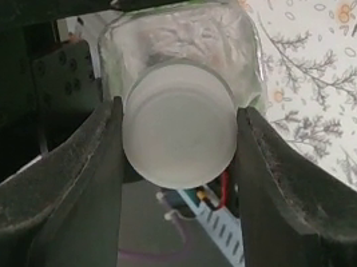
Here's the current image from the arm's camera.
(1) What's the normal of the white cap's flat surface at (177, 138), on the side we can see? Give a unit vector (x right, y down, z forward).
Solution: (0.06, 0.37, -0.93)
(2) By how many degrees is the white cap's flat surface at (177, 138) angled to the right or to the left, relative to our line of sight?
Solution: To the right by 3 degrees.
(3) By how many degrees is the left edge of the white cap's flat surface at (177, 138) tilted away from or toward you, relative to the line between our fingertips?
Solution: Toward me by 5 degrees.
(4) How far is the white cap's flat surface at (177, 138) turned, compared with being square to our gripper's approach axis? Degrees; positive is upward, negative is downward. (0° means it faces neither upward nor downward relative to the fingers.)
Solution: 37
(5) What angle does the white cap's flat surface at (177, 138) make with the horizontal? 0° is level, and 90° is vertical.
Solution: 59 degrees.
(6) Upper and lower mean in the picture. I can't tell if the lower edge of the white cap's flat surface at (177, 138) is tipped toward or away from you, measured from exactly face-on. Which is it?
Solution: Away from me.
